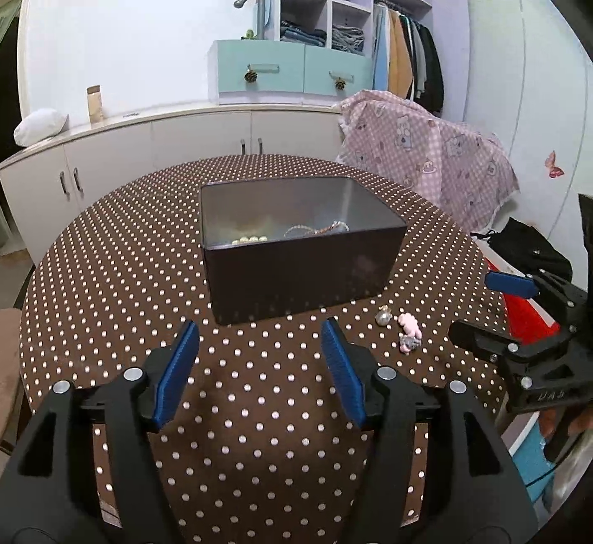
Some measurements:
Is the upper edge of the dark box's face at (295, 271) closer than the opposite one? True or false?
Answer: true
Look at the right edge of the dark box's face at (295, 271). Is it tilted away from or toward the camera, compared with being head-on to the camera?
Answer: away
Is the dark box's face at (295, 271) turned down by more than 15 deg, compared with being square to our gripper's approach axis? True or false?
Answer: true
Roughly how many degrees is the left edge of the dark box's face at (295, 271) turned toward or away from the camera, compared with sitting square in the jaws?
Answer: 12 deg toward
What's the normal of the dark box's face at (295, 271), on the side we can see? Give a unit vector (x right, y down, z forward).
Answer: (0.32, 0.65, -0.69)
